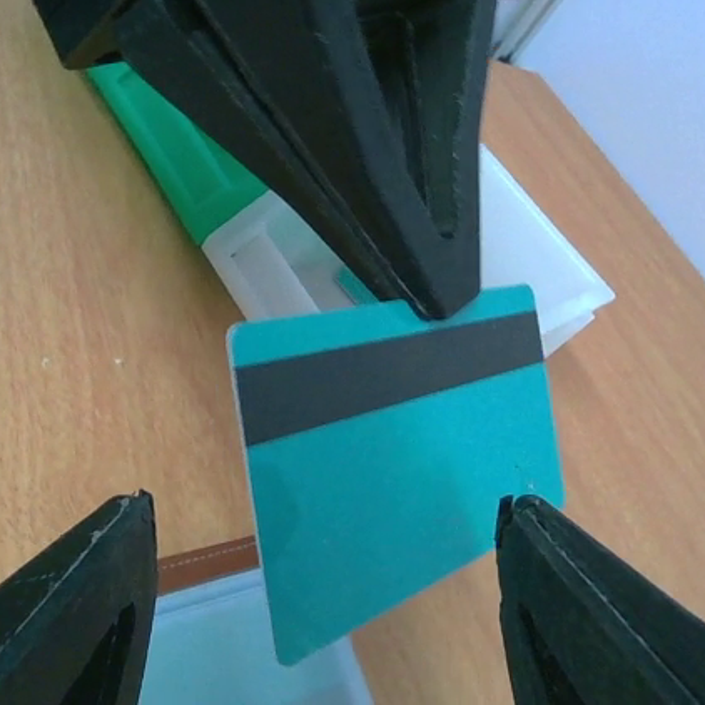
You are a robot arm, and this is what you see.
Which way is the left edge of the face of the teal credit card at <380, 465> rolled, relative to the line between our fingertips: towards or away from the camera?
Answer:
towards
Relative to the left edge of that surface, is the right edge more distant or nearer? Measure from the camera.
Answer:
more distant
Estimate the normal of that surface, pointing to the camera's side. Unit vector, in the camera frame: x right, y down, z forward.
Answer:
[0.65, -0.06, -0.75]
